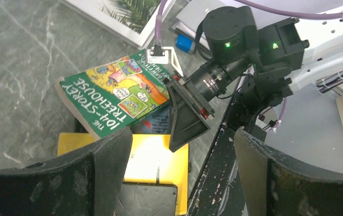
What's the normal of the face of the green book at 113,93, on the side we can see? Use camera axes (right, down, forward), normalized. (0.30, -0.53, -0.80)
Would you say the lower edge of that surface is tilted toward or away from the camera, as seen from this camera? Toward.
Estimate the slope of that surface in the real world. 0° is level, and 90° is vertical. 9 deg.
